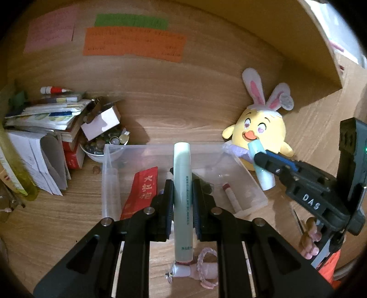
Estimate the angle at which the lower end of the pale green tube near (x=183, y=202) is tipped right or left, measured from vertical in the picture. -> right by 1°
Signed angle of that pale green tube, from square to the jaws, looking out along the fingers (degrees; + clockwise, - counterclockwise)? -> -1
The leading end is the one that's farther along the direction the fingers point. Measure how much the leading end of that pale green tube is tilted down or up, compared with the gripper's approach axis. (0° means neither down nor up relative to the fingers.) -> up by 54°
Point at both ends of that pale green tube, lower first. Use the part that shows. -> (x=184, y=262) and (x=182, y=142)
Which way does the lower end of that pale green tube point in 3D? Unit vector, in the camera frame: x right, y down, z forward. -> [0.01, 0.94, -0.35]
